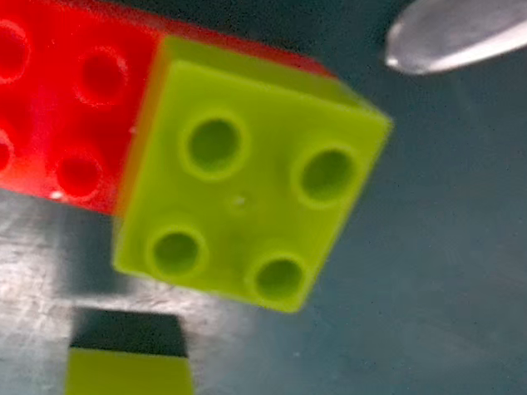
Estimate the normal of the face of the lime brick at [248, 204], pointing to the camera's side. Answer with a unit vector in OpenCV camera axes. [0.24, 0.36, -0.90]
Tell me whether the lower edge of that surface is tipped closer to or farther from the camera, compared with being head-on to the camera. farther
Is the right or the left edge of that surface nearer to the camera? left
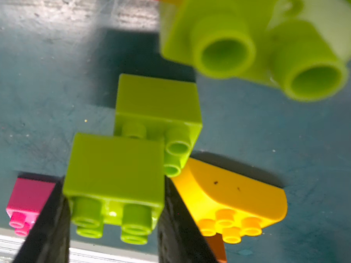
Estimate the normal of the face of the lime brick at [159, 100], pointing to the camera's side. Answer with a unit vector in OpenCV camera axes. [0.24, -0.52, -0.82]
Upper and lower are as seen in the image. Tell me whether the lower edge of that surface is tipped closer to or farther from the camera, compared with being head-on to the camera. closer
